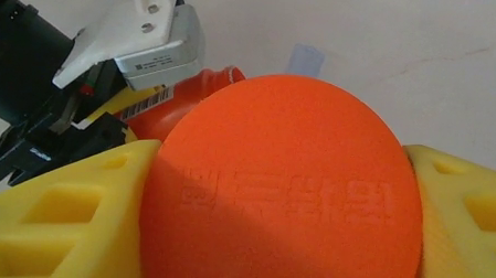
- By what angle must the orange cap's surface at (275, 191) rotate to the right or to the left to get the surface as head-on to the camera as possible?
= Turn it right by 1 degree
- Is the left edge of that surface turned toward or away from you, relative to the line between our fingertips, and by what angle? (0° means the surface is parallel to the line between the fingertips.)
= Away by 1 degree
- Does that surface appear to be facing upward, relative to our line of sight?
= Yes
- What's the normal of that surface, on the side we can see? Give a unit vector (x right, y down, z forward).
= x=-0.08, y=-0.26, z=-0.96
